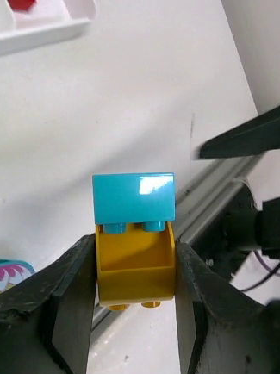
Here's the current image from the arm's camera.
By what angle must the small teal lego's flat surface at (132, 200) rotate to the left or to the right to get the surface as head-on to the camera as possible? turn it to the left by 6°
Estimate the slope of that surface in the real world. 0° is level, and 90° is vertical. 38°
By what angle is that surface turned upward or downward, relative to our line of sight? downward by 5°
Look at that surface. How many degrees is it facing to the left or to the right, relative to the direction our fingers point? to the right by 13°
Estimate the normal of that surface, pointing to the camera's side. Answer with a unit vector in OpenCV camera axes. [0.13, 0.05, -0.99]
